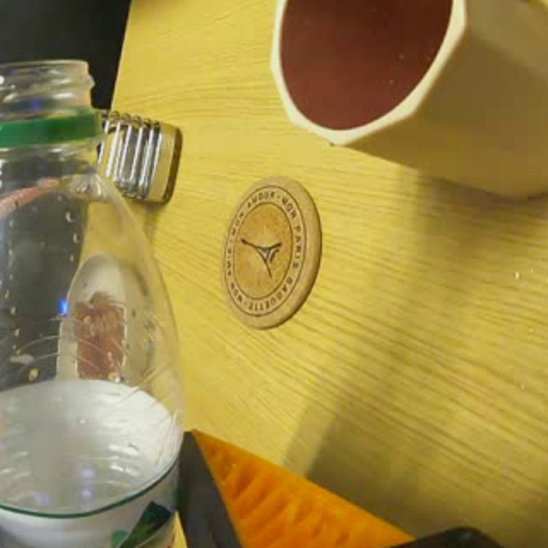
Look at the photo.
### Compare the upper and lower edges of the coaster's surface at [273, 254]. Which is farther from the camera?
Upper.

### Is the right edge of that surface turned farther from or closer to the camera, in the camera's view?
Closer.

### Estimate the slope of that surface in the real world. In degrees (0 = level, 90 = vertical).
2 deg.

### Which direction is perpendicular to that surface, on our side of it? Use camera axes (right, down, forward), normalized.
x=-0.77, y=-0.17, z=-0.61

